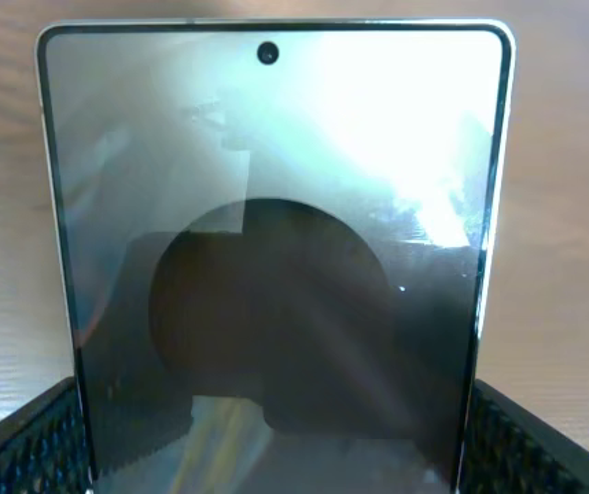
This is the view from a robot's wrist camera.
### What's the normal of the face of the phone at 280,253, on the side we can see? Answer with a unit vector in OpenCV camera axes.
[0.00, 0.27, -0.96]

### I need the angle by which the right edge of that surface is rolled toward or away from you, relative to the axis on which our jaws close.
1 degree toward

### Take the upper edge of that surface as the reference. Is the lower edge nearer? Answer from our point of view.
No

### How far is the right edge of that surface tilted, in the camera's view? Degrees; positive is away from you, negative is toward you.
-2

